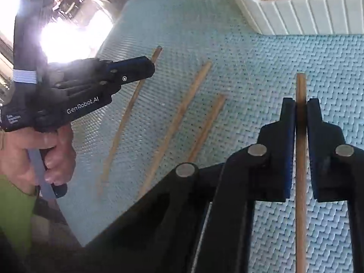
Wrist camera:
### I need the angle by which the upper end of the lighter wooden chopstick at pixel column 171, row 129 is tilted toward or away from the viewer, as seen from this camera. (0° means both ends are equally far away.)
4° toward the viewer

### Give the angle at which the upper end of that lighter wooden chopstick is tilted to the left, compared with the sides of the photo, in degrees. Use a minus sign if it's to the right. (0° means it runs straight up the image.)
-26

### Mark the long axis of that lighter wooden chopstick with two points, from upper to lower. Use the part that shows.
column 209, row 60 and column 140, row 199

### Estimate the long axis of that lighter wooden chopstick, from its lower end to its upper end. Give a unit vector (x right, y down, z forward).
x=0.47, y=-0.88, z=-0.06

